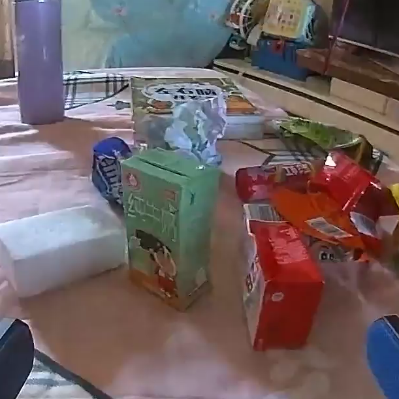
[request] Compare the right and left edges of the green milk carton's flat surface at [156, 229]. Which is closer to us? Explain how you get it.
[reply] Normal (right, down, forward): (-0.61, 0.37, -0.70)
Result: Right.
